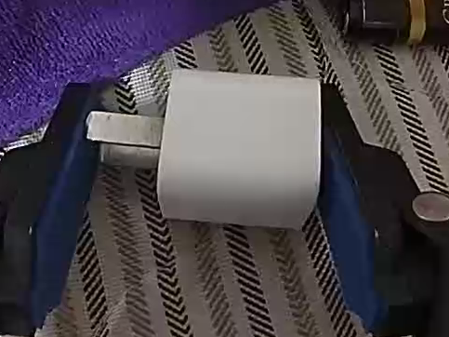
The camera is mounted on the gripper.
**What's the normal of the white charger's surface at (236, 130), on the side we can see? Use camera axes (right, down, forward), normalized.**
[0.04, -0.20, -0.98]

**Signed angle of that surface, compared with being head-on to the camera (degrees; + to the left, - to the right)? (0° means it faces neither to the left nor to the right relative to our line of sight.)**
-3

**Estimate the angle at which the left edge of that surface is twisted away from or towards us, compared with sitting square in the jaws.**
Away by 1°.

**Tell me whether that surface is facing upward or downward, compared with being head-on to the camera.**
Up.

